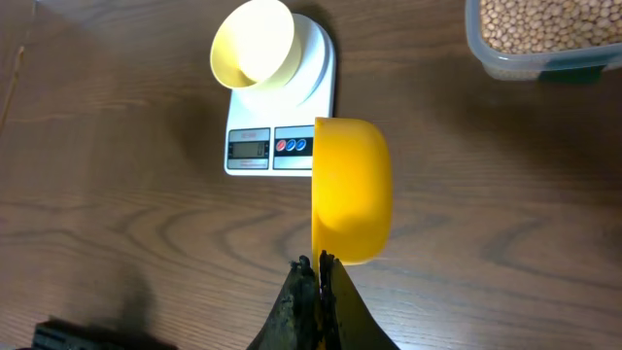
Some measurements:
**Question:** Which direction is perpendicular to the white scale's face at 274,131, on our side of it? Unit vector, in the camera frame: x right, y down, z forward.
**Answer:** [-0.40, -0.06, -0.91]

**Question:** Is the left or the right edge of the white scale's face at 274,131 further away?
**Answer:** The left edge

